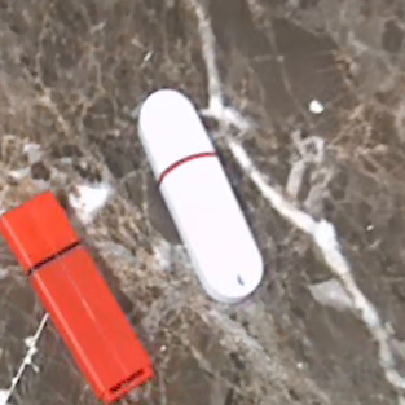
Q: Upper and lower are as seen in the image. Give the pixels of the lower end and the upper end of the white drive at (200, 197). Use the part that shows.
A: (243, 299) and (156, 92)
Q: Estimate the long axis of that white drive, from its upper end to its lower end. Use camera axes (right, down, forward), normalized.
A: [0.40, 0.87, -0.28]
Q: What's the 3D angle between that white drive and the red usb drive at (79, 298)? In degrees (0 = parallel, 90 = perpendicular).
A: 9°.
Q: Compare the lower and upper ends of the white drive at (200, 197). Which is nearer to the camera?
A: Lower.
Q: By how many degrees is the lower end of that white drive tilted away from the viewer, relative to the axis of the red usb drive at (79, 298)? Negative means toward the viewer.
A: -4
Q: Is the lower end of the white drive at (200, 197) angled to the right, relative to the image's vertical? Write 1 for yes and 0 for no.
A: 1
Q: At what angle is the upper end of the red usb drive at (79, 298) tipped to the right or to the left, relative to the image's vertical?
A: 30° left.
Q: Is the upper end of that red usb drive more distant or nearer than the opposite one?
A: More distant.
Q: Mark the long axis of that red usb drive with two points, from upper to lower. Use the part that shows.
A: (23, 202) and (133, 391)
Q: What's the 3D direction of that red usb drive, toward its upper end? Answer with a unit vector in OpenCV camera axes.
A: [-0.54, -0.81, 0.22]
